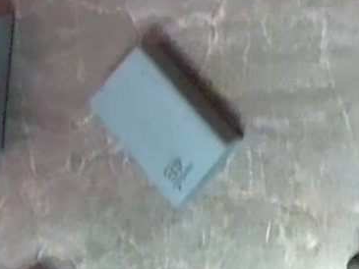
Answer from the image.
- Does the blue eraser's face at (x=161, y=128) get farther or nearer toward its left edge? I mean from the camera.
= Farther
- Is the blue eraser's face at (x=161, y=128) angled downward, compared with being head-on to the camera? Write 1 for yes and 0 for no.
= 1
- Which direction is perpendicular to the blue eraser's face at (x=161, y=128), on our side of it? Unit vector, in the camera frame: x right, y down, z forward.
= [-0.57, 0.18, -0.80]
